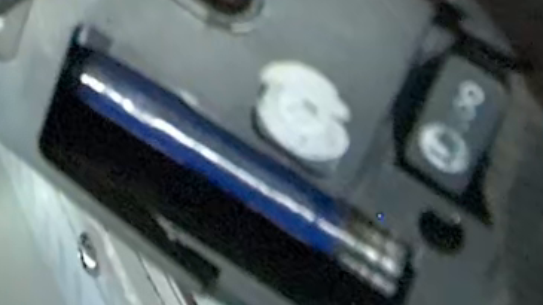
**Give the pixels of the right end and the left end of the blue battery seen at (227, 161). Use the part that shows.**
(404, 275) and (71, 60)

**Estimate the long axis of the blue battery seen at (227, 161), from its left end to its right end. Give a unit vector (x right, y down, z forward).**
(0.89, 0.45, 0.06)

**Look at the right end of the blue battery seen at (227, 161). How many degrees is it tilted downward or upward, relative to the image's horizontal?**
Down by 33°.

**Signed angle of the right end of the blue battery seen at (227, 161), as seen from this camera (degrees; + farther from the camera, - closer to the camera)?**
2

